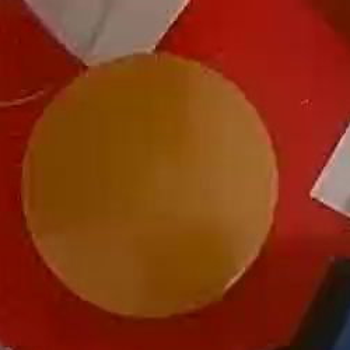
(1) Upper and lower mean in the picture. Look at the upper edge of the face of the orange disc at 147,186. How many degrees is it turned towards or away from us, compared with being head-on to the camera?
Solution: away by 10 deg
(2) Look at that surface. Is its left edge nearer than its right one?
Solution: no
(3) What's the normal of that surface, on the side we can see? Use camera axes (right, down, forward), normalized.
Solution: [-0.18, -0.19, -0.96]
